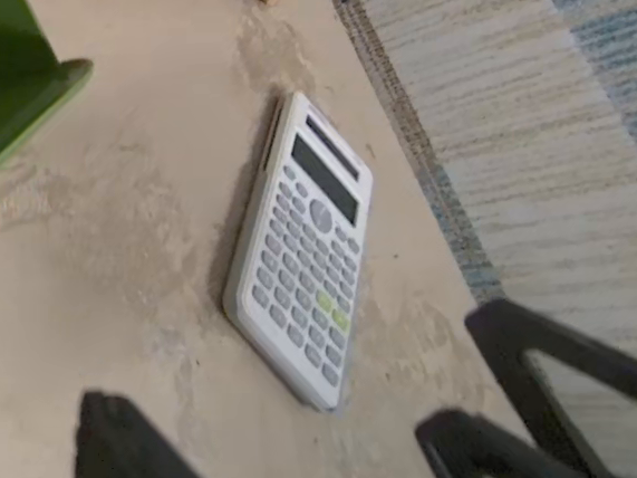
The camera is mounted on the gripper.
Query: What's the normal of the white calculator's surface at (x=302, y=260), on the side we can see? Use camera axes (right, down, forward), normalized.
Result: x=0.83, y=-0.23, z=-0.50
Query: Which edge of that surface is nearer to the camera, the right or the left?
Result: The left edge
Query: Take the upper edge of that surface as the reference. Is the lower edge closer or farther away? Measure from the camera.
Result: Closer
